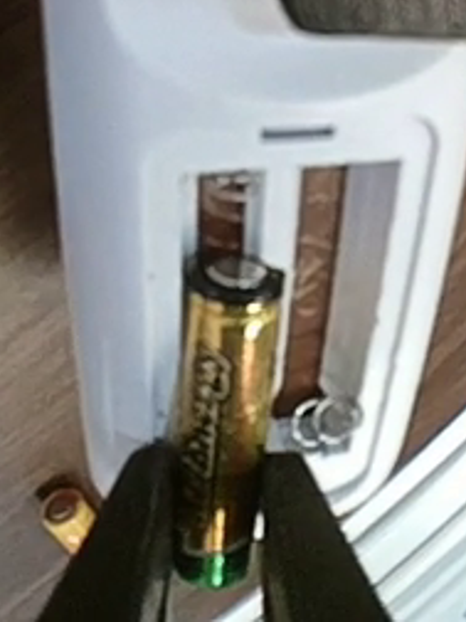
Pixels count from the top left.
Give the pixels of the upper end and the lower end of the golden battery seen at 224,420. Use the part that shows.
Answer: 237,255 and 210,586
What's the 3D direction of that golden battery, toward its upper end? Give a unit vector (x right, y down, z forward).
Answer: (0.06, -0.86, -0.50)
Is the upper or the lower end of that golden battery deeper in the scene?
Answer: The lower end.
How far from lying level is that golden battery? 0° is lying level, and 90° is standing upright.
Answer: 1 degree.
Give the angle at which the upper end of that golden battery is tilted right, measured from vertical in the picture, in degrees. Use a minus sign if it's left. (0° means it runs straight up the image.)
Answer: 5
